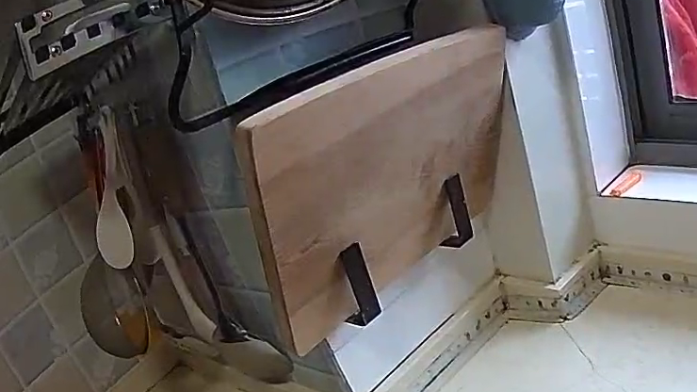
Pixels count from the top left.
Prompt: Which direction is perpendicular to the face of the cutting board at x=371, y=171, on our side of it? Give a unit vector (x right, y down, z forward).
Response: [0.69, 0.32, -0.64]

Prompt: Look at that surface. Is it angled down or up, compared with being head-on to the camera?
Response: Down

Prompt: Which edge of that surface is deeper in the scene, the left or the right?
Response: Right

